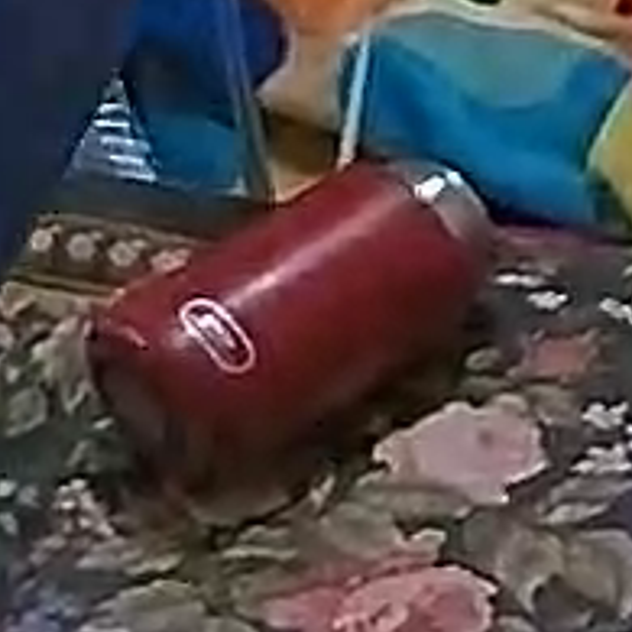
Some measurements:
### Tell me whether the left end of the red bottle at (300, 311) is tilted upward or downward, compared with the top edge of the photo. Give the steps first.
Ends: left (121, 423); right (477, 195)
Result: Downward

